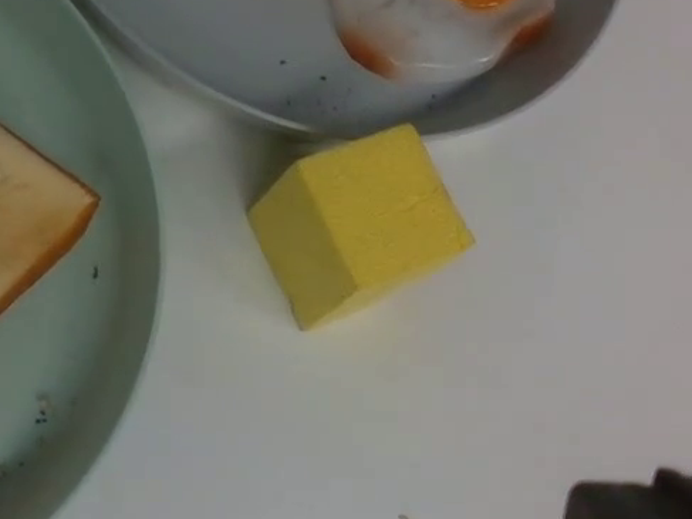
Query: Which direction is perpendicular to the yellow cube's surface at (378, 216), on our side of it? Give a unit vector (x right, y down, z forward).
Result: (0.41, -0.31, -0.86)
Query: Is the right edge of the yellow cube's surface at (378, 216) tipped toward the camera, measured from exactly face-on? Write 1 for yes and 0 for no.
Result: 0
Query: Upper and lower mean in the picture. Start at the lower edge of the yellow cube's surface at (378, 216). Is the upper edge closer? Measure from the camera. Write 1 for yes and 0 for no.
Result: 0
